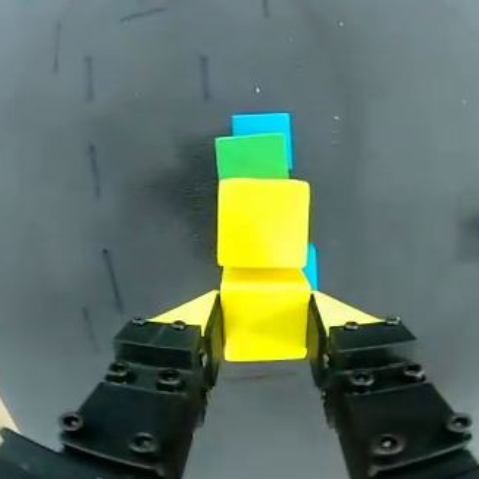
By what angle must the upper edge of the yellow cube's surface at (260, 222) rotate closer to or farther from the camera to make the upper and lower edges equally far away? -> turn it farther from the camera by 7°
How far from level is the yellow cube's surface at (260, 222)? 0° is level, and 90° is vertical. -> 3°
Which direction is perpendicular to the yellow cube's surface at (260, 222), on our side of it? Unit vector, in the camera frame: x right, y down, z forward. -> x=-0.08, y=0.17, z=-0.98
